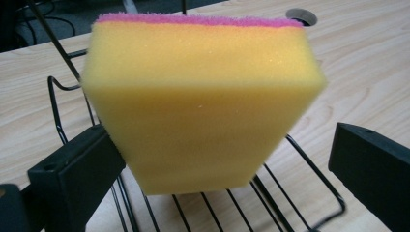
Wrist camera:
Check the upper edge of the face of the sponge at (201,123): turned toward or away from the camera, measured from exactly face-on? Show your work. Normal (right, down, forward): x=0.07, y=0.82, z=-0.57
Result: toward
